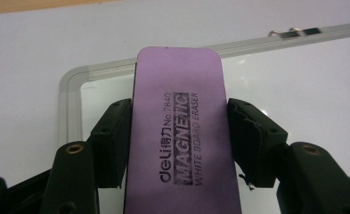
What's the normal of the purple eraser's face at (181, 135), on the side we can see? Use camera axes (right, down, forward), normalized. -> (0.10, -0.43, -0.90)
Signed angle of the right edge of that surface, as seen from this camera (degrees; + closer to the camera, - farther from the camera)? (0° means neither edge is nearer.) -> -8
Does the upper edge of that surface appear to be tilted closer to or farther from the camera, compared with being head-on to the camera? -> farther
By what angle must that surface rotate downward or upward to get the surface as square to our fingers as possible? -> turn it 43 degrees down
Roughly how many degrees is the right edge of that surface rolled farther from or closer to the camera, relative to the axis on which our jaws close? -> 2 degrees farther
